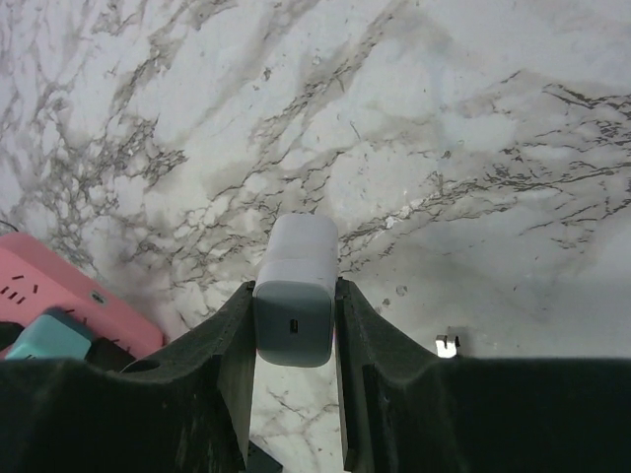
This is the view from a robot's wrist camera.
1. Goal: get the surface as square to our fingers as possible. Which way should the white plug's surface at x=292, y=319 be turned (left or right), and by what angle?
Turn it right by 3°.
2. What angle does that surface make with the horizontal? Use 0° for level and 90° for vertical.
40°.
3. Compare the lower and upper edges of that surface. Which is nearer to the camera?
Upper.
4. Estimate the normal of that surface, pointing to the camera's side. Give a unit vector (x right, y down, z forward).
[-0.06, 0.47, -0.88]
